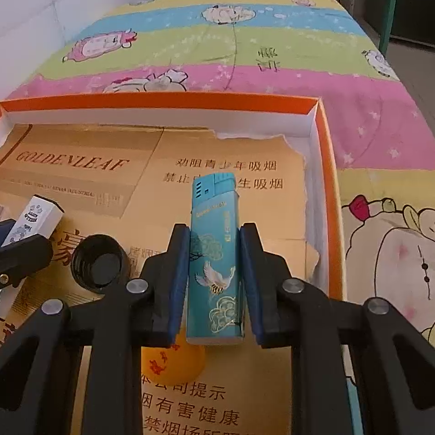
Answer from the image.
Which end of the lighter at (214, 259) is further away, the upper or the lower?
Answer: upper
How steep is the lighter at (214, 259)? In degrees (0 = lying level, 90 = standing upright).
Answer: 2 deg
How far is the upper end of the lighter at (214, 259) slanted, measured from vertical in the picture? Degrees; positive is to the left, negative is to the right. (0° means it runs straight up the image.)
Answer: -1
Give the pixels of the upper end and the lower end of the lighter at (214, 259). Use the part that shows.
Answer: (215, 172) and (213, 344)
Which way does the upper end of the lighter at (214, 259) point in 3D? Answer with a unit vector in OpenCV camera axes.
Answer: (0.00, -0.86, 0.51)
